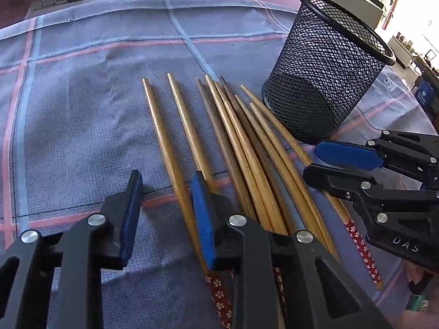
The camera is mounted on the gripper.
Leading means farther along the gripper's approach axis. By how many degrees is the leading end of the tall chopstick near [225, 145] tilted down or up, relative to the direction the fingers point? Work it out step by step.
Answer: Ends: upper [198, 79]; lower [248, 212]
Axis, lower to upper (right, down, forward): x=-0.30, y=-0.87, z=0.40
Fingers: x=-0.23, y=-0.44, z=0.87
Result: Up by 36°.
